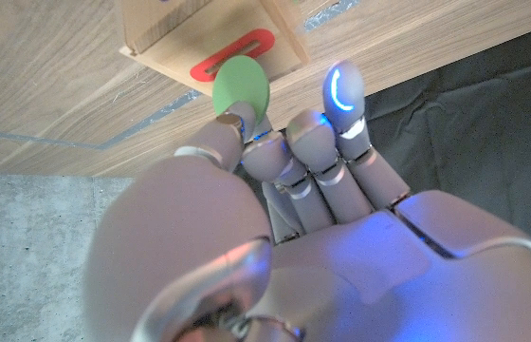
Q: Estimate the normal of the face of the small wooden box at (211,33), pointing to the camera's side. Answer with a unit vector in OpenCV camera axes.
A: x=0.19, y=0.96, z=-0.21
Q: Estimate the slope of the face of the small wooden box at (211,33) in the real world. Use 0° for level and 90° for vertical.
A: 2°
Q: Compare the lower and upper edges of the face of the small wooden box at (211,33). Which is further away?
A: The lower edge
